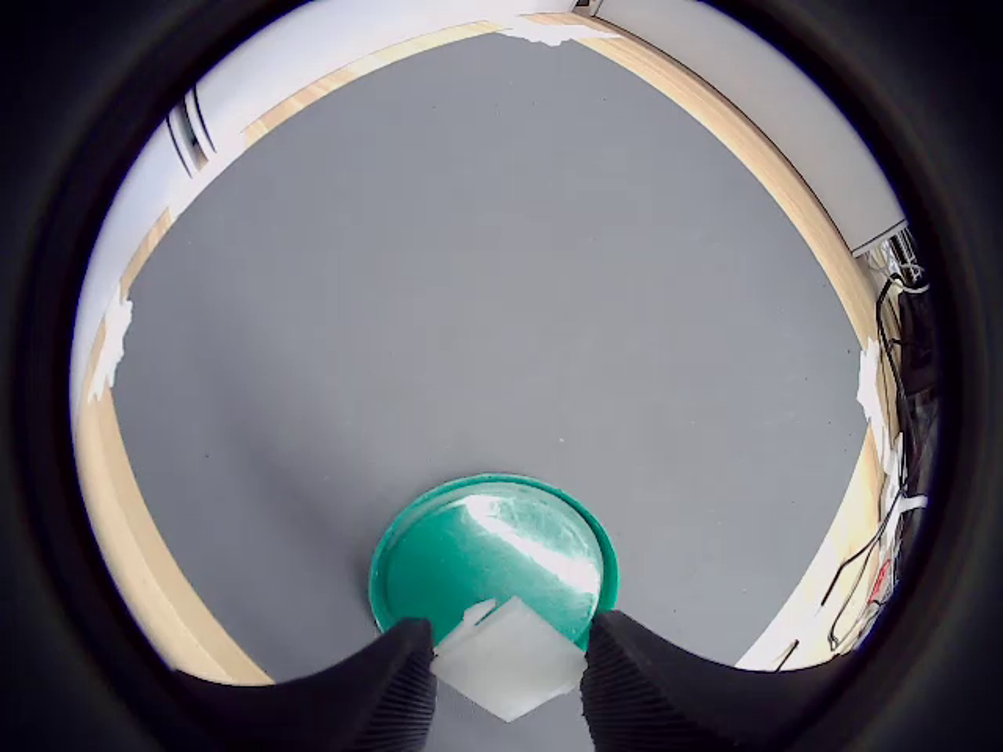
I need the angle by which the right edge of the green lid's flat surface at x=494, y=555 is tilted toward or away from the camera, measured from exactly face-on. 7° away from the camera
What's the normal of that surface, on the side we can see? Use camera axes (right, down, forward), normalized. (0.13, -0.19, -0.97)
